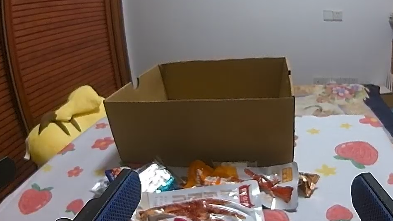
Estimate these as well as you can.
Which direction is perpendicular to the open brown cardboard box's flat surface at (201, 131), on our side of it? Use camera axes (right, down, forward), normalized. x=-0.27, y=0.46, z=-0.85
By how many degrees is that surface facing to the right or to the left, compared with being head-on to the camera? 17° to the left.
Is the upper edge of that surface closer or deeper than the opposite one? Closer.
